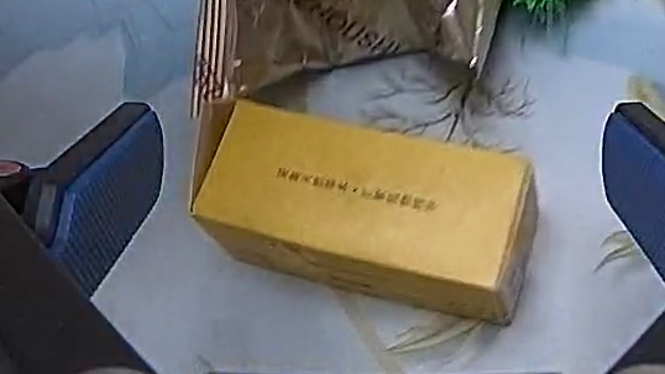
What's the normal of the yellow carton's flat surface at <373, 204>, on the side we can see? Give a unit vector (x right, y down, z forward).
x=-0.26, y=-0.32, z=-0.91
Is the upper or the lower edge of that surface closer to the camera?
The lower edge
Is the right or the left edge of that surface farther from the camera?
The left edge
